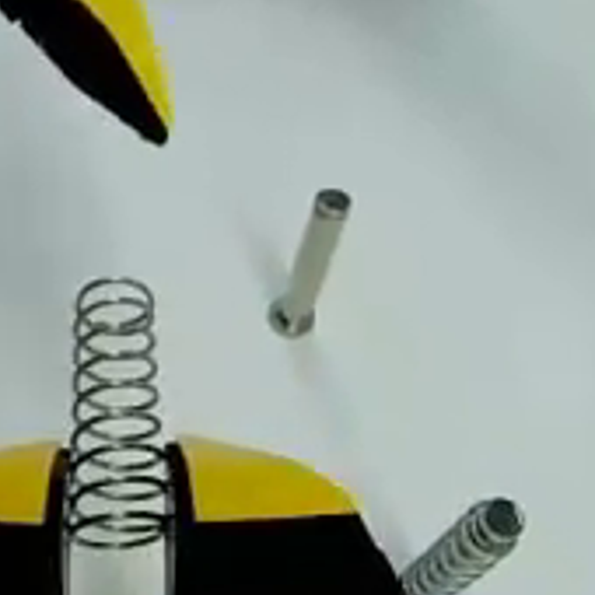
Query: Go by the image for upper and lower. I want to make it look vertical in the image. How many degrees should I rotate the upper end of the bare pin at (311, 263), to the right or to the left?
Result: turn it 20° left
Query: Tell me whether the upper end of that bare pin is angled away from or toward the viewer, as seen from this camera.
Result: toward
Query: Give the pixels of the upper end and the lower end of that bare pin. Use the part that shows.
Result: (337, 189) and (283, 337)
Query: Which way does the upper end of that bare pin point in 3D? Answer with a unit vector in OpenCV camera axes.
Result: (0.24, -0.64, -0.73)
